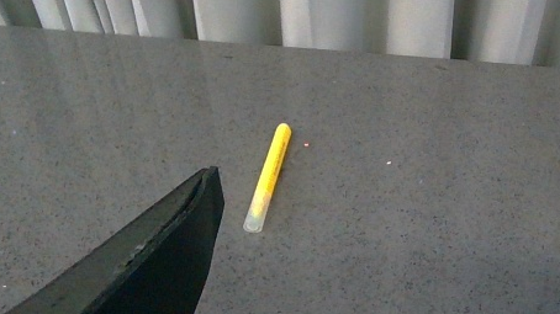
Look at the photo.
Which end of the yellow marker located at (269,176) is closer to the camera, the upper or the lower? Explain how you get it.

Ends: lower (250,232); upper (286,124)
Axis, upper to lower (right, down, forward): x=-0.21, y=0.68, z=-0.71
Result: Lower.

